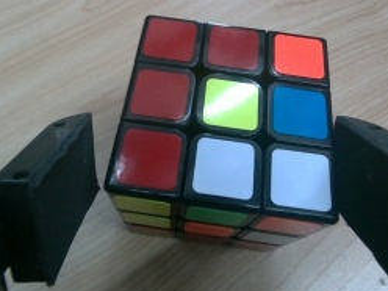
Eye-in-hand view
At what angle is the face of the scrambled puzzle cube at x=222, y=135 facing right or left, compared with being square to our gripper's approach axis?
3° right.

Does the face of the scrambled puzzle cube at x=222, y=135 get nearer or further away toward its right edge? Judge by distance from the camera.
Further away.

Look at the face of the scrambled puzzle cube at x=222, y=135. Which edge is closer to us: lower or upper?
Lower.

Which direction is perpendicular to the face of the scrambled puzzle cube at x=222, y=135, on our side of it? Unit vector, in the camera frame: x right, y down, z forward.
(0.08, -0.34, -0.94)

